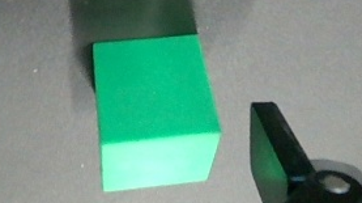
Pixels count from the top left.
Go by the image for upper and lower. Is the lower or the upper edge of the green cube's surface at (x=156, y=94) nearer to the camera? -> the lower edge
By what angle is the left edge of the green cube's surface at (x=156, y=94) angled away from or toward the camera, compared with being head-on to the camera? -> 3 deg toward the camera
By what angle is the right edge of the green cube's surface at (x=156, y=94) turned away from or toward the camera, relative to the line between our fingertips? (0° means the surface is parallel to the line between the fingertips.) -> 2 deg away from the camera
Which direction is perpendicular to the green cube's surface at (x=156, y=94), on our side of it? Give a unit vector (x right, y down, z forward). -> x=0.08, y=-0.43, z=-0.90
